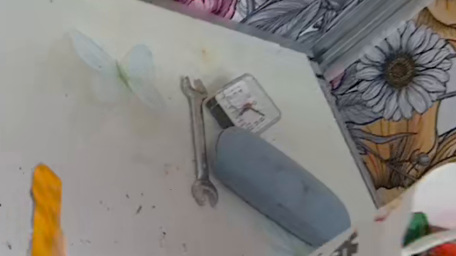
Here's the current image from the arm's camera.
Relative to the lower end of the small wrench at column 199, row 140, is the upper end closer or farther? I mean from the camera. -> farther
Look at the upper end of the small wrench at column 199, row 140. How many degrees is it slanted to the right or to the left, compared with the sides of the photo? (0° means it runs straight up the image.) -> 5° left
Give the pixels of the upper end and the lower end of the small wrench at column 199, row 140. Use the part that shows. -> column 194, row 75 and column 205, row 206
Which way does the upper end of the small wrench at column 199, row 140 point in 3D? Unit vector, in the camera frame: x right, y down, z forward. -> x=-0.10, y=-0.75, z=0.66
